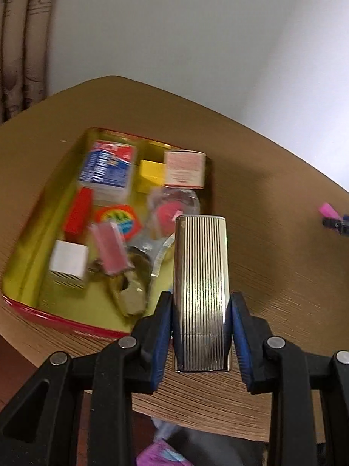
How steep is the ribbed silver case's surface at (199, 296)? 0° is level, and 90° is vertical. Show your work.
Normal (right, down, forward): [0.00, -0.40, -0.92]
Up: [0.24, -0.54, -0.81]
Result: 17°
